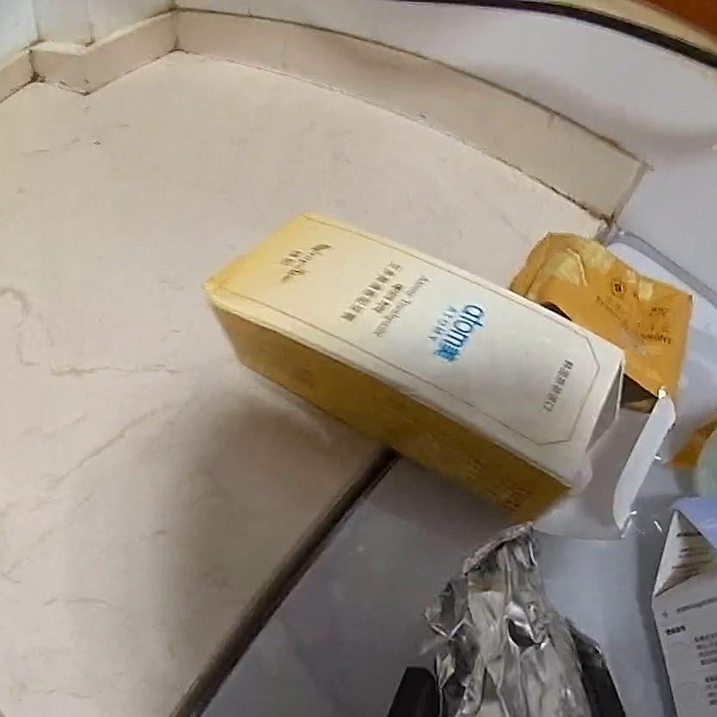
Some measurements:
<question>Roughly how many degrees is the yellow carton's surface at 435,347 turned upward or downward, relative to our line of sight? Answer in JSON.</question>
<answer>{"direction": "up", "degrees": 35}</answer>
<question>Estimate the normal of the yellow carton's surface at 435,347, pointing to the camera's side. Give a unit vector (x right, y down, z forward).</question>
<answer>x=0.05, y=-0.56, z=-0.83</answer>
